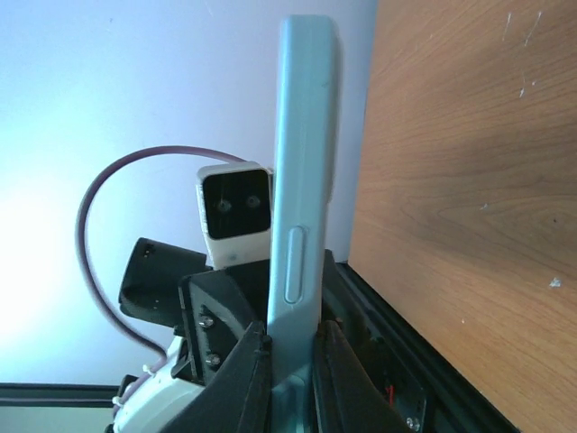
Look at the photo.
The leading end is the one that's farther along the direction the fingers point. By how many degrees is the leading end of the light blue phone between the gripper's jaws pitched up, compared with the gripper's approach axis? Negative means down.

71

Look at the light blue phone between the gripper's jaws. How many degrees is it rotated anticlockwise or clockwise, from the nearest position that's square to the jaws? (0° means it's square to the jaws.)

Clockwise by 3°

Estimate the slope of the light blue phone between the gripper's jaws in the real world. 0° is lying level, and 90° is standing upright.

3°

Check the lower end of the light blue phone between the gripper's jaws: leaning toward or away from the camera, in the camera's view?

Away

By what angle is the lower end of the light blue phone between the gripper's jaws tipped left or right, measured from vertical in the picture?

Left by 3°

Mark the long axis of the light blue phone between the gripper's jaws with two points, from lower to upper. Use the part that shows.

(289, 432) and (309, 15)

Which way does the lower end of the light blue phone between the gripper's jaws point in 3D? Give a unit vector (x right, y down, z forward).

x=-0.04, y=0.99, z=0.15

